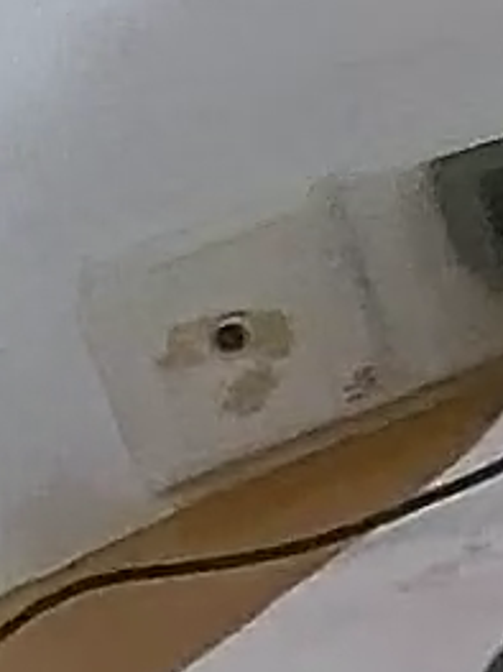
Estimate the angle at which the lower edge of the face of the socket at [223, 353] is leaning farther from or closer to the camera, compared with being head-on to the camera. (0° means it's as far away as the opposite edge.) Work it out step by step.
Normal (right, down, forward): x=0.05, y=0.04, z=-1.00
Result: farther by 3 deg

